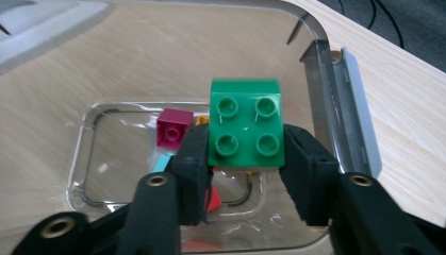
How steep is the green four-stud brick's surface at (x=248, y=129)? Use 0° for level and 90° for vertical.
12°
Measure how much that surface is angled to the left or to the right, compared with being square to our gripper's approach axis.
5° to the left
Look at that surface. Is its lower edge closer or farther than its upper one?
Closer
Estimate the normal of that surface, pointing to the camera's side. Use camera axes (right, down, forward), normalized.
[-0.07, -0.17, -0.98]
